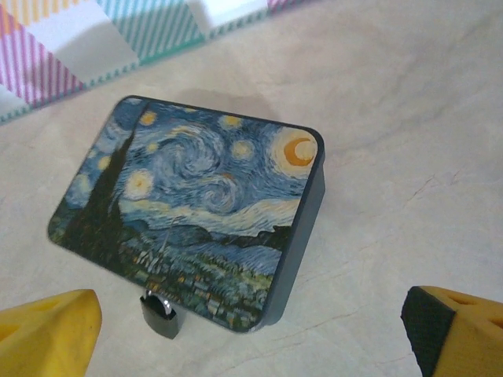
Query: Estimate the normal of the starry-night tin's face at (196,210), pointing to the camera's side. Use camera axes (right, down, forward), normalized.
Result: (-0.25, -0.36, -0.90)
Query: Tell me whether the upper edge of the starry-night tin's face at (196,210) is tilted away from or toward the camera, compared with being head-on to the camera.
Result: Away.
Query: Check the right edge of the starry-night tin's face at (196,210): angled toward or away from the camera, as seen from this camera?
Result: Toward.
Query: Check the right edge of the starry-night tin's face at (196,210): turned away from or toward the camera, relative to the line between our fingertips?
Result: Toward.
